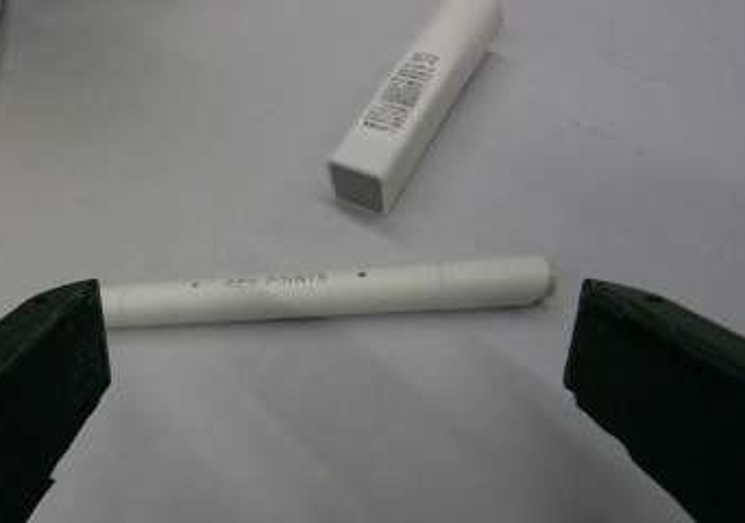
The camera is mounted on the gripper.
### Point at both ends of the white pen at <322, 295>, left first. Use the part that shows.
<101, 309> and <556, 280>

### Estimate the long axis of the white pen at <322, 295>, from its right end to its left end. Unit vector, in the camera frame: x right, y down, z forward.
[-1.00, 0.08, 0.02]

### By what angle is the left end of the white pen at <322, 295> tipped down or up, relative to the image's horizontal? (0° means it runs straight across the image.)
Down by 4°

